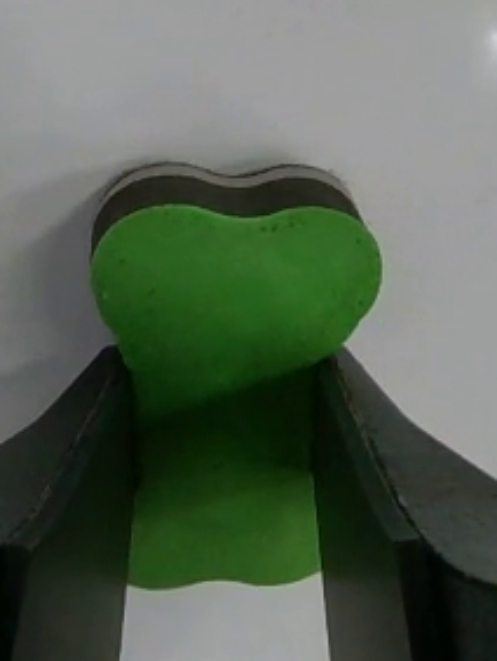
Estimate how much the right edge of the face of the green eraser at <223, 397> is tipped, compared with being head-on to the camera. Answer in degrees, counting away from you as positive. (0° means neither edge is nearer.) 3
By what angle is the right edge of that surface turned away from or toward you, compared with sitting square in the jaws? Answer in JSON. {"direction": "away", "degrees": 4}
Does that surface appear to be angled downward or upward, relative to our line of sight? Down
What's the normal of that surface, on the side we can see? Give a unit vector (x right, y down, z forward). x=0.07, y=0.54, z=-0.84
